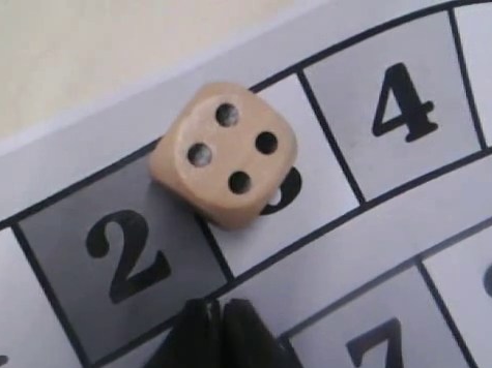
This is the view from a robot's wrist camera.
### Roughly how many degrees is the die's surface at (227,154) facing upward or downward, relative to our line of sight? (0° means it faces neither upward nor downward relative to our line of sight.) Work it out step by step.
Normal (right, down, forward): (0.11, -0.13, -0.99)
Result: up by 11 degrees

